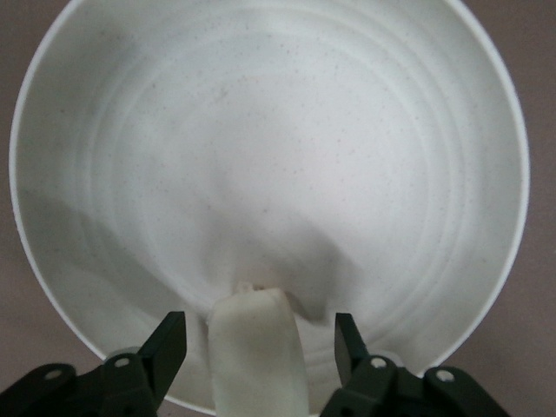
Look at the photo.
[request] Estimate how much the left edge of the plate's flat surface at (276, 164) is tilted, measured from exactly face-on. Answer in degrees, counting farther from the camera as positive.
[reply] 3
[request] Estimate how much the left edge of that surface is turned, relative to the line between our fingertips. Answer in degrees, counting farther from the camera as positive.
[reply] 3
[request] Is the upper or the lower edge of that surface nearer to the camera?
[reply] upper
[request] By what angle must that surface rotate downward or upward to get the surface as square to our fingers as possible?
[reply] turn it up by 12°
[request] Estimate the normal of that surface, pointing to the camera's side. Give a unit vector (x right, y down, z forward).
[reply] [-0.06, 0.28, -0.96]
